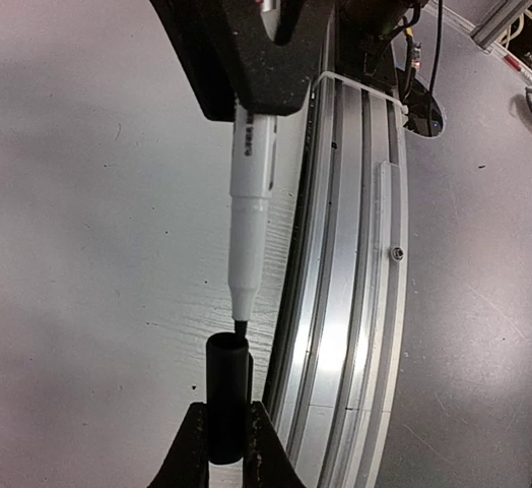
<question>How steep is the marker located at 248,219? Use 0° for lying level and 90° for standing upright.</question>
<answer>28°</answer>
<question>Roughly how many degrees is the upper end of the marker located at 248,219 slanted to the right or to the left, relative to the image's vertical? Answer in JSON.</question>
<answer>{"direction": "right", "degrees": 4}</answer>
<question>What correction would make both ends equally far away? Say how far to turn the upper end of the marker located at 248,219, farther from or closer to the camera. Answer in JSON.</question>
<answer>{"turn": "farther", "degrees": 8}</answer>
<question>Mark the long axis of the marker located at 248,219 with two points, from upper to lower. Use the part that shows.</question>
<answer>256,105 and 239,333</answer>
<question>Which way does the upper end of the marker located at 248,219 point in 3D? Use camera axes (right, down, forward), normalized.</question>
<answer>(0.08, -0.98, -0.19)</answer>
